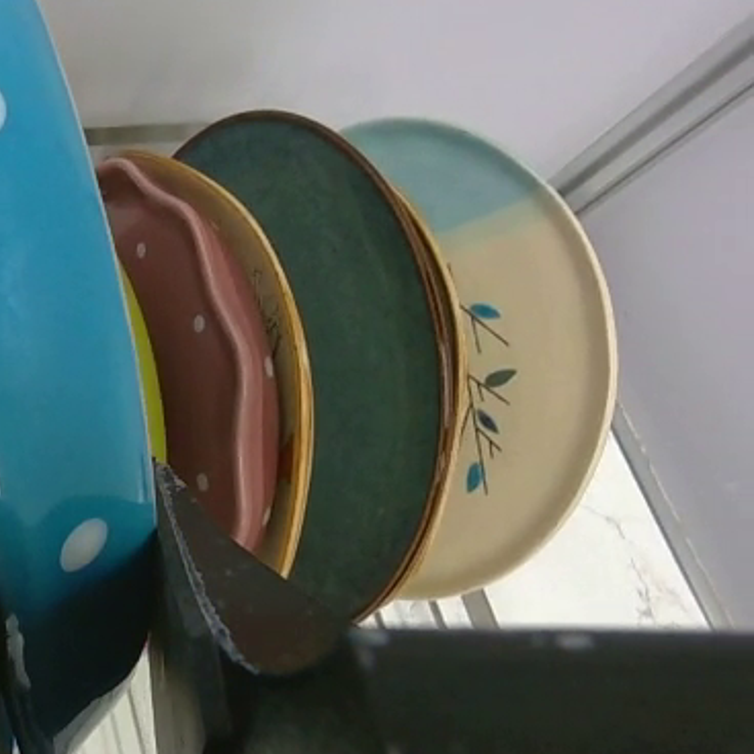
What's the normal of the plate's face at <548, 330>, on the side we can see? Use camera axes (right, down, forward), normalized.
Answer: [-0.50, 0.01, -0.86]
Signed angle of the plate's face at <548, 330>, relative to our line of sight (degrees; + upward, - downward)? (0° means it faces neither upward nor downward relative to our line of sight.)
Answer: 2
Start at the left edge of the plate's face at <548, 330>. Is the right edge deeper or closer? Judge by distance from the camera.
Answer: closer
